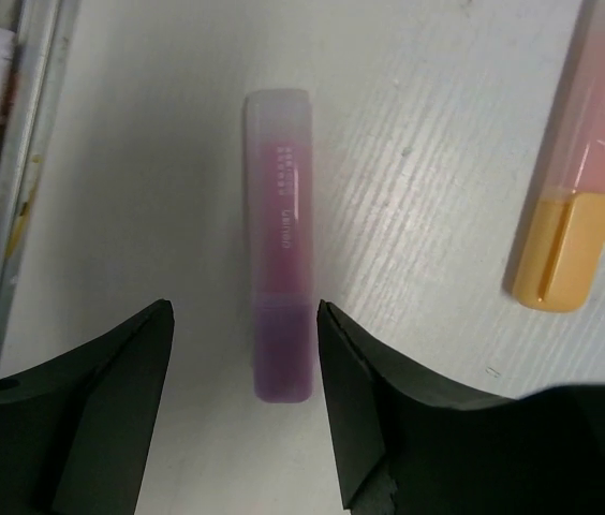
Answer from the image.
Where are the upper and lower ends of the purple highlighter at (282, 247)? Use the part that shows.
(278, 89) and (285, 401)
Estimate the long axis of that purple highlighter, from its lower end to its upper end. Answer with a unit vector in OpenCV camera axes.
(-0.02, -1.00, -0.08)
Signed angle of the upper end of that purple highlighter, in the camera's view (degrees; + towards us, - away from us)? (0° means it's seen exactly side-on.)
3
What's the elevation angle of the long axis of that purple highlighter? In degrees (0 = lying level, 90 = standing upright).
7 degrees
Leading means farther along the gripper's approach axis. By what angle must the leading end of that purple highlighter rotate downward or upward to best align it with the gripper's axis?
Turn it 44 degrees down
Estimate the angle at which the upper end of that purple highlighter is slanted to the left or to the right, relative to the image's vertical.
1 degree left
